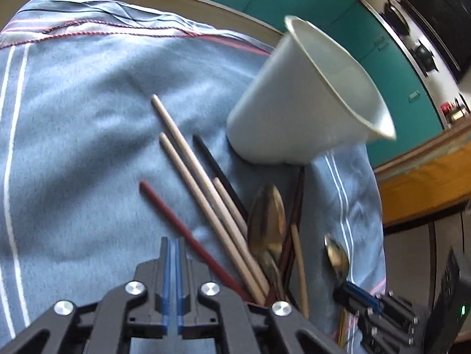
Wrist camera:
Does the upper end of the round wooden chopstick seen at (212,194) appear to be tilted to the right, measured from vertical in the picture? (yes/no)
no
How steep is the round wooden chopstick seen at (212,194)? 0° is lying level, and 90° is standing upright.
1°
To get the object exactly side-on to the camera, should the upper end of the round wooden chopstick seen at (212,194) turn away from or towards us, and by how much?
turn it away from us by 2°
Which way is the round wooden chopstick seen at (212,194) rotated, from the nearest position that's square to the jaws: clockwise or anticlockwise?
anticlockwise
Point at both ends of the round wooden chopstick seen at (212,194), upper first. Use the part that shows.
(151,95) and (267,294)
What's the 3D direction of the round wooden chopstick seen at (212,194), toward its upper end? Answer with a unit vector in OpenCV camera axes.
(-0.51, -0.86, -0.01)
